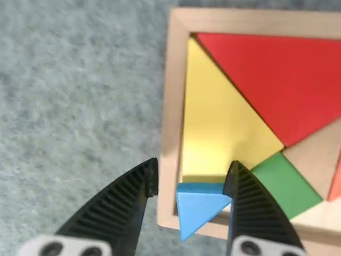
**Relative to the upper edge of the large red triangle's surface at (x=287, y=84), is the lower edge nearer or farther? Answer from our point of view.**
Farther.

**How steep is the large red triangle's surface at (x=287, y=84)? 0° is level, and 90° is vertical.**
1 deg.

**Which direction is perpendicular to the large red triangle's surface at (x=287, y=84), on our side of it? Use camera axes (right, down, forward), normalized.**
x=-0.25, y=0.30, z=-0.92

